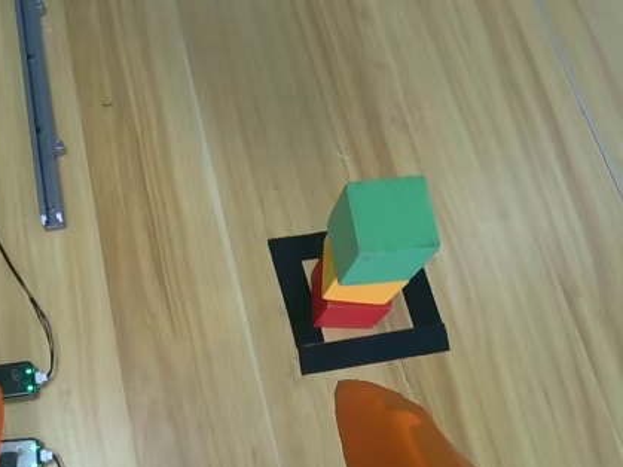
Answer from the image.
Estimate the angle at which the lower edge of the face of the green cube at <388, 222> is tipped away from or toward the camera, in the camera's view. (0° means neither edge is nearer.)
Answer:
27 degrees toward the camera
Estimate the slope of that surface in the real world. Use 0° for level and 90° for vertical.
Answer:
4 degrees
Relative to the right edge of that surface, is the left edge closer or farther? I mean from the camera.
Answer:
Closer
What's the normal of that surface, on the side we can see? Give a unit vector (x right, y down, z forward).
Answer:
x=0.16, y=-0.42, z=-0.89
